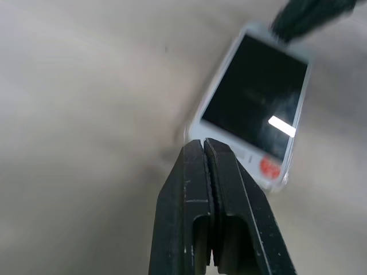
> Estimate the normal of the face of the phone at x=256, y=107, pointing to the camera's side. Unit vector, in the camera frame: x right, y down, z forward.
(0.18, -0.44, -0.88)
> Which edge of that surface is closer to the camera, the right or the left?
the left edge
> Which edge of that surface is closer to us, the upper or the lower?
the lower edge
